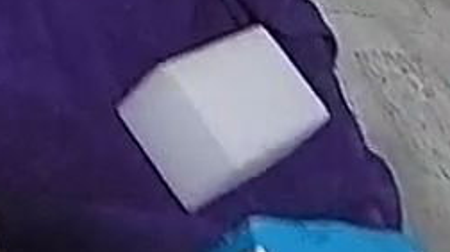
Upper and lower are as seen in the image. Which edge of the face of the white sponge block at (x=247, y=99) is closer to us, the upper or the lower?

The lower edge.

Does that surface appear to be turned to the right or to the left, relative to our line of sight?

To the right.

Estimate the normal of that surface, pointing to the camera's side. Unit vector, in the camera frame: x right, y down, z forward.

[0.63, -0.53, -0.57]

